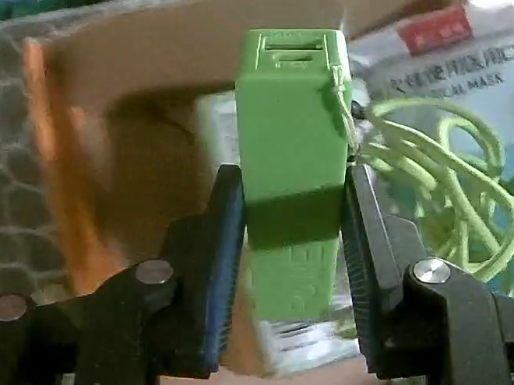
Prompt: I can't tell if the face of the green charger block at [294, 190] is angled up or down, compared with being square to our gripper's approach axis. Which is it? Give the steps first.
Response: Normal (right, down, forward): [-0.07, 0.66, -0.75]
Fingers: [0.05, -0.52, 0.85]
Result: down

